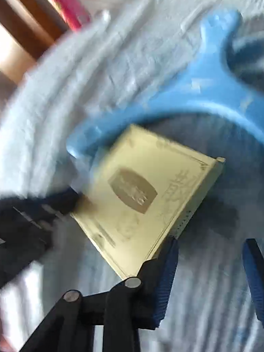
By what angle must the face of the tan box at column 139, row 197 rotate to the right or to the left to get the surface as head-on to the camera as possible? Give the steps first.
Normal (right, down, forward): (-0.58, -0.41, -0.71)
Result: Turn it 36 deg right.

